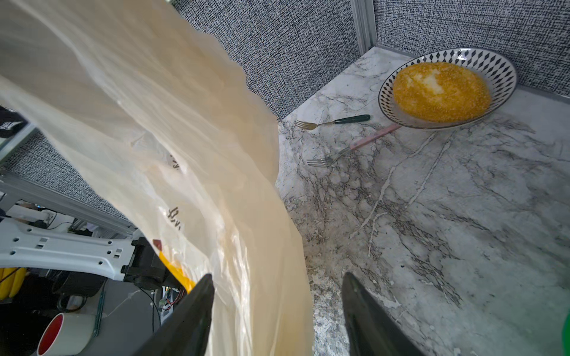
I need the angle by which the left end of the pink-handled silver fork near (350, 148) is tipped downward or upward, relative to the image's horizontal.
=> downward by 28 degrees
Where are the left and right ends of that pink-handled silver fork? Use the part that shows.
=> (309, 170) and (399, 123)
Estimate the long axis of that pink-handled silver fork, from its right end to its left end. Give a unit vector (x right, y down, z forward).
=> [-0.87, 0.43, 0.25]
